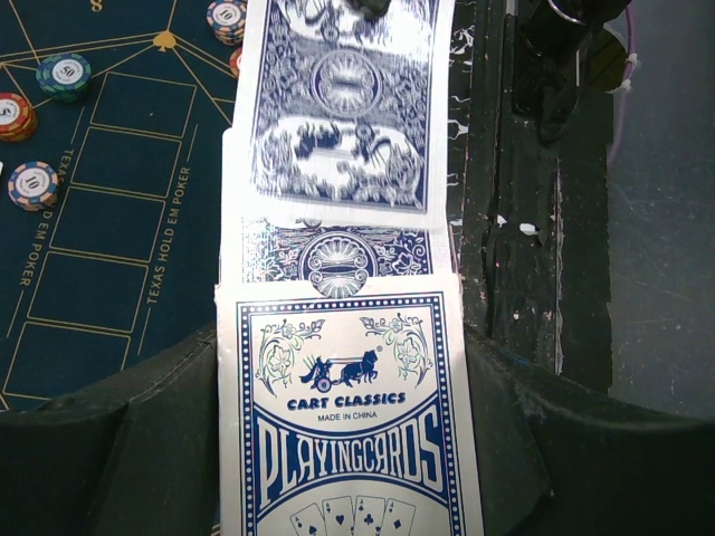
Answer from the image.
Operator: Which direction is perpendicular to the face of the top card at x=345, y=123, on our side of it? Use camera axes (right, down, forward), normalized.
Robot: x=0.06, y=-0.22, z=-0.97
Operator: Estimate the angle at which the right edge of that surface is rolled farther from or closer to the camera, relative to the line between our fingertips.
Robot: 2° farther
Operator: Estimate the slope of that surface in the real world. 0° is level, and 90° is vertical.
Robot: 4°
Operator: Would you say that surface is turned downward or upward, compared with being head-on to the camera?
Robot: up
